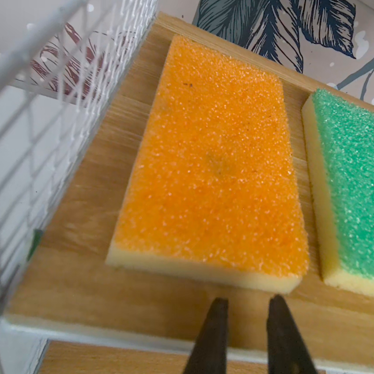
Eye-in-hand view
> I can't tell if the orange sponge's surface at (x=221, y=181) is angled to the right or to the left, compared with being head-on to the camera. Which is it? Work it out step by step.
Normal (right, down, forward): (0.23, -0.51, -0.83)
Result: right
